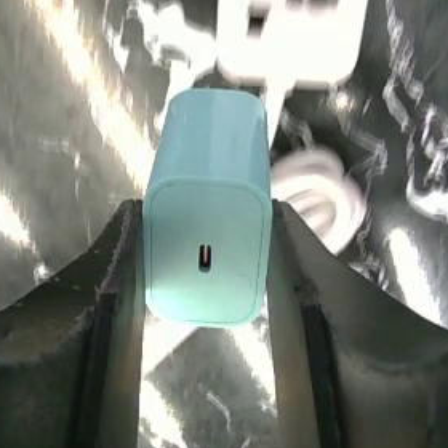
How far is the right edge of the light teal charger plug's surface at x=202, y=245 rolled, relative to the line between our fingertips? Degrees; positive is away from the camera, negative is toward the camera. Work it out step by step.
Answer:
Normal (right, down, forward): x=-0.06, y=0.55, z=-0.83
Line between the fingertips: x=1.00, y=-0.01, z=0.01
Result: -4
